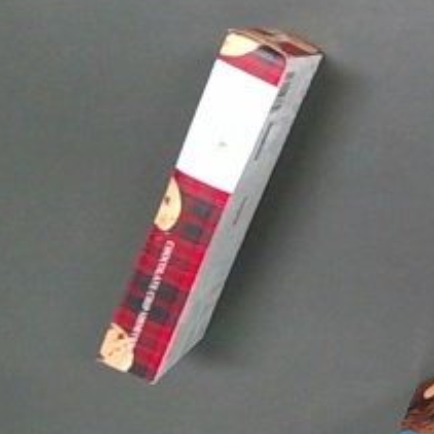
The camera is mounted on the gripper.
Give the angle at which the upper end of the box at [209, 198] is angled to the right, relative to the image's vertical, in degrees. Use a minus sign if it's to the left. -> 20
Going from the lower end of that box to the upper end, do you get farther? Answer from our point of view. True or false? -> False.
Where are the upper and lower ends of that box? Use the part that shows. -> [274, 26] and [143, 378]
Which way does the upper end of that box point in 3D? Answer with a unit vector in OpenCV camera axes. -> x=0.30, y=-0.87, z=-0.38
